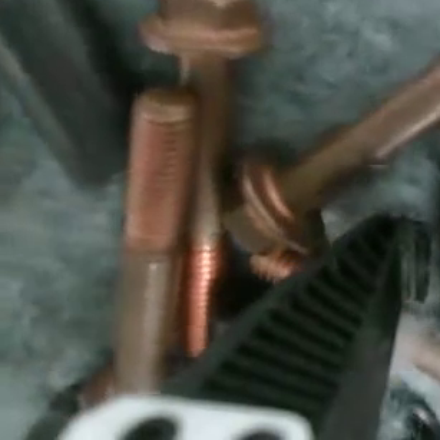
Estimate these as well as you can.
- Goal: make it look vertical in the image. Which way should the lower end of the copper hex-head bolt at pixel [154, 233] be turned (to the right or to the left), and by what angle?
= turn it to the right by 6 deg
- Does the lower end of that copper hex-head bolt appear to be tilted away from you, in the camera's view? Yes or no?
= yes
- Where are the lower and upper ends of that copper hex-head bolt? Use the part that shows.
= [137, 392] and [170, 88]
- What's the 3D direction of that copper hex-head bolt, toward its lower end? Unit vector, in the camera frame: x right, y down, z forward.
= x=-0.09, y=0.86, z=0.51
